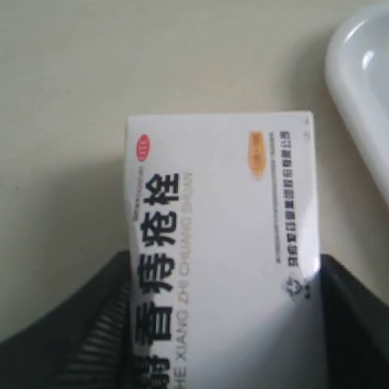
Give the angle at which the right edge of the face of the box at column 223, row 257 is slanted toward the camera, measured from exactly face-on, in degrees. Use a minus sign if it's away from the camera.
0
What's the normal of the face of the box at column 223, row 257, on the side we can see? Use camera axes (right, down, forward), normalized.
(-0.08, -0.23, -0.97)
